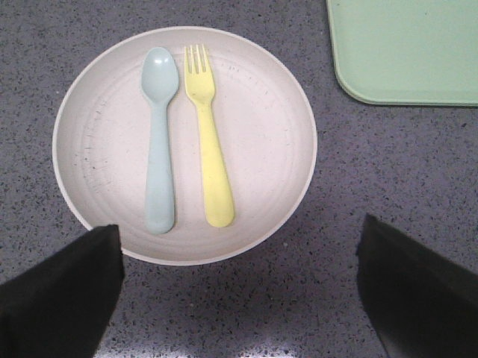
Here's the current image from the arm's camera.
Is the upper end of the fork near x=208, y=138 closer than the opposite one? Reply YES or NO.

NO

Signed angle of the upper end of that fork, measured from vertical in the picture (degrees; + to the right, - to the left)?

-9

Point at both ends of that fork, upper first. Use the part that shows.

x=193, y=45 and x=222, y=227

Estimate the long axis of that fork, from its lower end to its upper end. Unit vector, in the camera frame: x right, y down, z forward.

x=-0.17, y=-0.93, z=0.33

